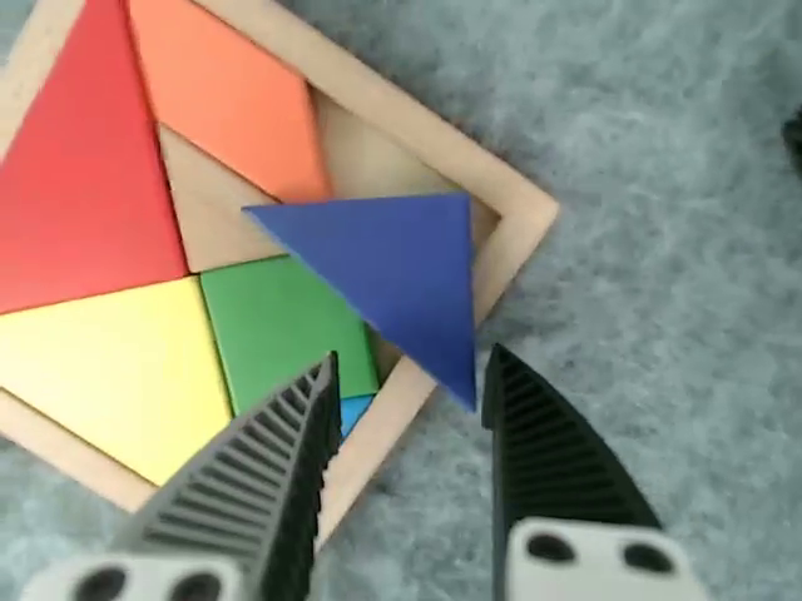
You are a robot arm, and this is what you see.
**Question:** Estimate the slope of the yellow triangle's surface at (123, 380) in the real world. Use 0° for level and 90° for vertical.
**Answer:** 1 degree

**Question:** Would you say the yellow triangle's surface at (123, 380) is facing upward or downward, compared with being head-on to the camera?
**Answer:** down

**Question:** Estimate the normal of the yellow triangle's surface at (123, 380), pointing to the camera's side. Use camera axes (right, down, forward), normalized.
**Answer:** [-0.04, 0.14, -0.99]

